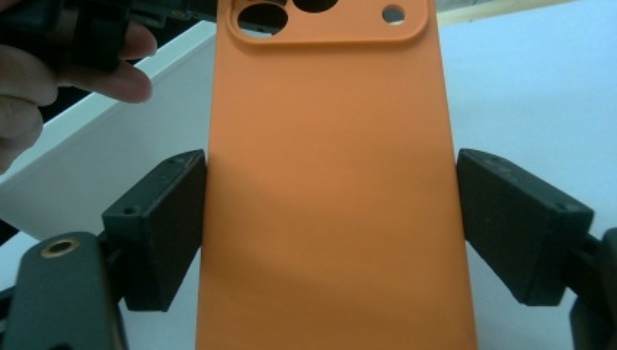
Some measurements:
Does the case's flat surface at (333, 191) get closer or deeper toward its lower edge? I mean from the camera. closer
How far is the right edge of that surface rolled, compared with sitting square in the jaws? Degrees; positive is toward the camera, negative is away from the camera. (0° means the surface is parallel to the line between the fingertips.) 3
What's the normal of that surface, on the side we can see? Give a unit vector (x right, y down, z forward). (-0.05, -0.20, -0.98)
